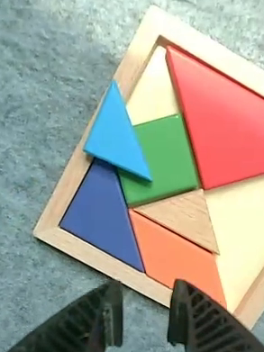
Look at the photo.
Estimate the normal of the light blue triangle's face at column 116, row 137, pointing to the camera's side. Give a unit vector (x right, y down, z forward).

x=-0.06, y=0.07, z=-1.00

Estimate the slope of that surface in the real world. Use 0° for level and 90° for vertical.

2 degrees

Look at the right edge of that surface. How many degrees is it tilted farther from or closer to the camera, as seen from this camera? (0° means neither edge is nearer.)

5 degrees closer

